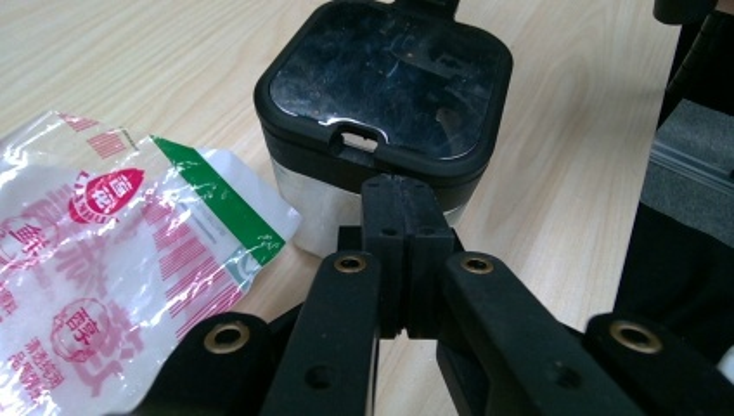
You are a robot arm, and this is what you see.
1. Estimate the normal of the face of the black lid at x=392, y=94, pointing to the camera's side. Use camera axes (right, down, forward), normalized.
(0.06, -0.50, -0.86)
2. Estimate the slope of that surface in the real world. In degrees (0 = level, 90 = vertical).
2 deg
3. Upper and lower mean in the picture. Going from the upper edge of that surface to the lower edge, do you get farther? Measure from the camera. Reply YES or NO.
NO
